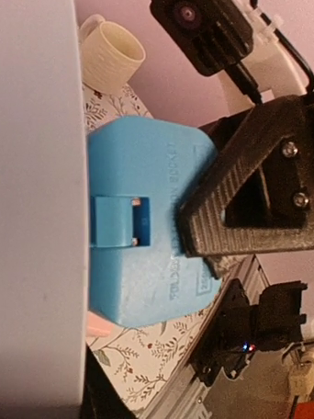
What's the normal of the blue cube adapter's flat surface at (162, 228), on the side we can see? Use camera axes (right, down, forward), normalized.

[0.64, -0.08, -0.76]

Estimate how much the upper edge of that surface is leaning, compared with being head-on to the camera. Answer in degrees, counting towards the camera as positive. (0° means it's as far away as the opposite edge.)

-2

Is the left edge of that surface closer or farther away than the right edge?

closer

